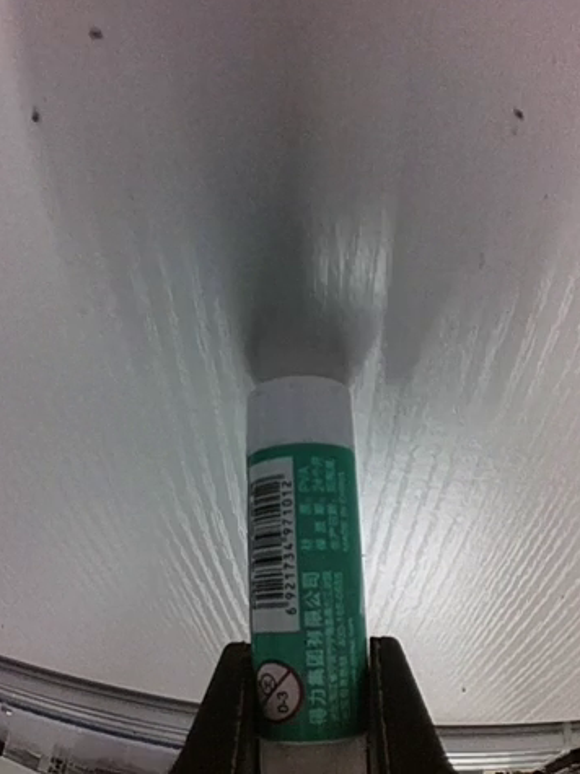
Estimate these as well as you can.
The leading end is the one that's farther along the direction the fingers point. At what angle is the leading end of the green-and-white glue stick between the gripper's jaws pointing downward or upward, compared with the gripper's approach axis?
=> Upward by 41°.
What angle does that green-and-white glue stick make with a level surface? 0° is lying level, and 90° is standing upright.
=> 63°.
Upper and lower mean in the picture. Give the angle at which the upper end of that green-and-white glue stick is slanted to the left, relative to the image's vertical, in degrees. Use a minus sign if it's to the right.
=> 3
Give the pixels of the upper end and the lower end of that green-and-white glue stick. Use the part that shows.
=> (294, 376) and (316, 743)
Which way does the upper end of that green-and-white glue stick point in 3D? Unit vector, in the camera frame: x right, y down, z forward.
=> [-0.04, -0.92, 0.38]
